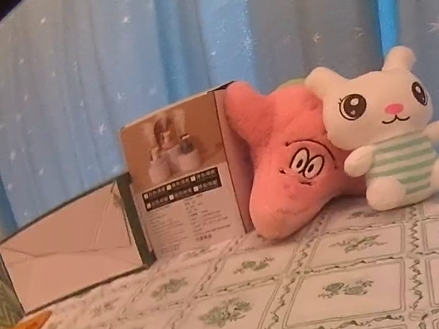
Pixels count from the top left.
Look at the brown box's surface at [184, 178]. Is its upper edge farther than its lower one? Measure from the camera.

nope

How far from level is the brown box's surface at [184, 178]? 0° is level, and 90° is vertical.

88 deg

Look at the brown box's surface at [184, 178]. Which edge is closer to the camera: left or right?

right

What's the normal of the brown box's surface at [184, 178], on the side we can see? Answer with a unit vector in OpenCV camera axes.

[-0.35, 0.19, -0.92]

